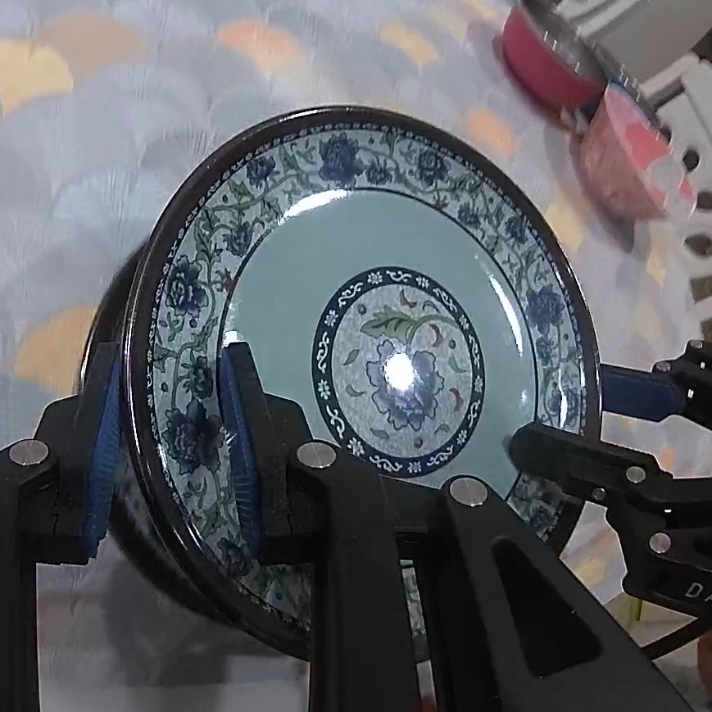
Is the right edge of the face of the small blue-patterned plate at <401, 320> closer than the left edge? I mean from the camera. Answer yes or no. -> No
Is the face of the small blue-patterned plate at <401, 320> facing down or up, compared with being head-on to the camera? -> Up
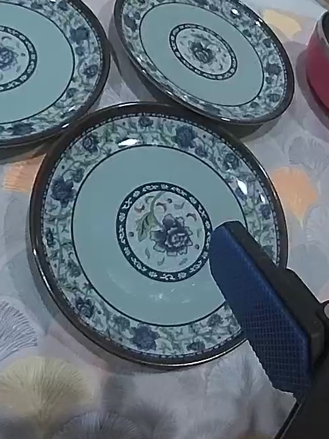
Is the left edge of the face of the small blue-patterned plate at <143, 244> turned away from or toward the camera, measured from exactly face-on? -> Toward
